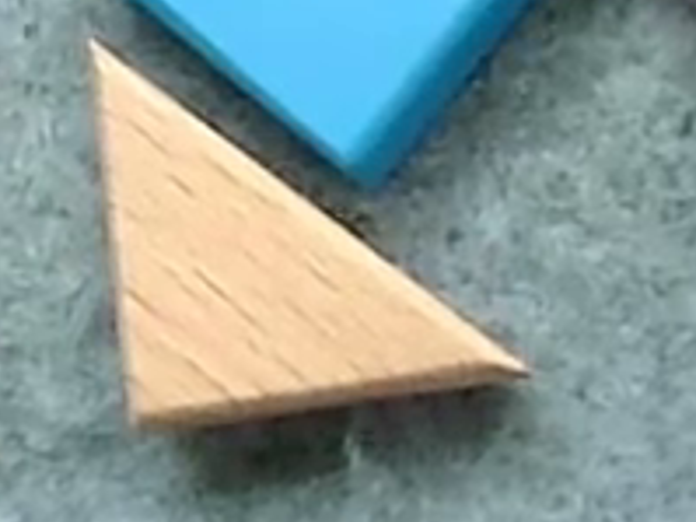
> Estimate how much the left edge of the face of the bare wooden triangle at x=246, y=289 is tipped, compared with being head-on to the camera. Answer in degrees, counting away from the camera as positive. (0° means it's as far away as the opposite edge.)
17
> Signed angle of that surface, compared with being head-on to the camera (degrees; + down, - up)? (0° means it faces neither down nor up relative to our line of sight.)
-9
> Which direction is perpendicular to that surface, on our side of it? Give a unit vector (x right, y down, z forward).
(-0.23, -0.17, -0.96)
